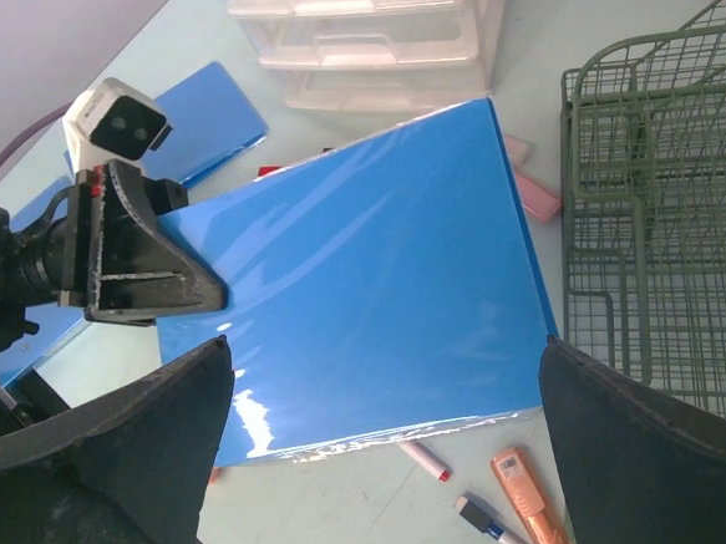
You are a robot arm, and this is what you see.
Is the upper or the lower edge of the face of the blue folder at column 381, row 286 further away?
upper
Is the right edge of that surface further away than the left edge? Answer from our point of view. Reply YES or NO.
NO
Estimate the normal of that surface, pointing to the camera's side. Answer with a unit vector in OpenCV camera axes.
[-0.39, -0.17, -0.90]
